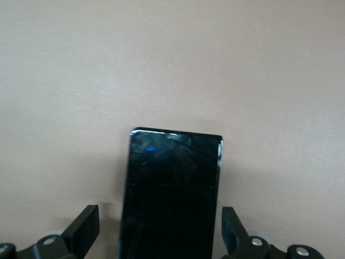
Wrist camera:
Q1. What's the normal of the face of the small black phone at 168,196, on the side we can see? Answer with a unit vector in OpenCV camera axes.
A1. x=0.03, y=-0.01, z=-1.00

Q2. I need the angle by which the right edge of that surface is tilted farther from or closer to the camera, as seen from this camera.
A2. farther from the camera by 1 deg

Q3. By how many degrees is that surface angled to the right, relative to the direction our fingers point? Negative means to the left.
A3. 2

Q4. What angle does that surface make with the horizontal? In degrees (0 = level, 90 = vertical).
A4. 3 deg

